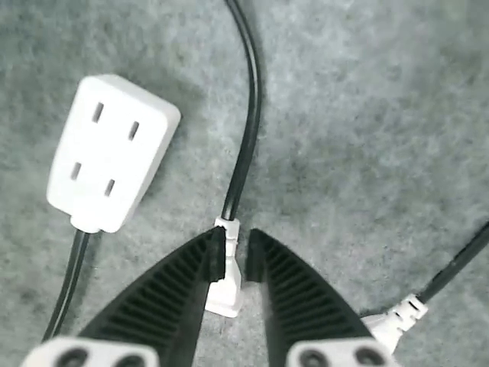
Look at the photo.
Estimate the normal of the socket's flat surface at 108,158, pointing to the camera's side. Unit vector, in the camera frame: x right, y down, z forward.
x=-0.03, y=0.32, z=-0.95
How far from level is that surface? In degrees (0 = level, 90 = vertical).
1°.
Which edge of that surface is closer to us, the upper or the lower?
The upper edge.
